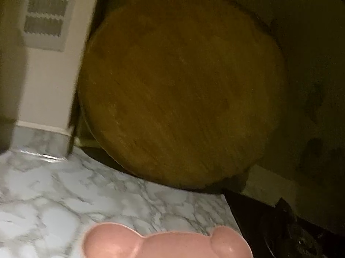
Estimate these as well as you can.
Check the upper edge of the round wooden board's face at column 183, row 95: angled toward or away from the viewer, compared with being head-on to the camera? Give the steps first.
Normal (right, down, forward): x=0.18, y=0.38, z=-0.91
Result: Toward the viewer
